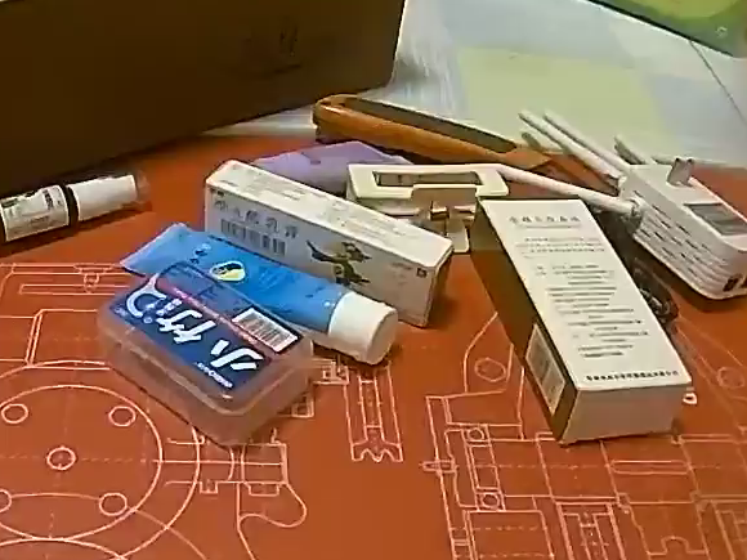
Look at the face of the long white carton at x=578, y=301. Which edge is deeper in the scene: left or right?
Right.
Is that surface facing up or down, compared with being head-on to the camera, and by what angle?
Up by 51 deg.
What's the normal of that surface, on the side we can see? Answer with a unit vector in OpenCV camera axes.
(0.10, -0.77, -0.63)
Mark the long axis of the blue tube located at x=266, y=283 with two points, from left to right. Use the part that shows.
x=140, y=222 and x=391, y=345
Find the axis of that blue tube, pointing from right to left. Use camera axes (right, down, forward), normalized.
(-0.75, -0.34, 0.56)
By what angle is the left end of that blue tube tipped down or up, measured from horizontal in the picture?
Up by 26 deg.
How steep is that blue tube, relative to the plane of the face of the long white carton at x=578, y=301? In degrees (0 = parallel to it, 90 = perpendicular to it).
10 deg.
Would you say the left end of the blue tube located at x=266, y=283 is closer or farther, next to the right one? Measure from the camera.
Farther.
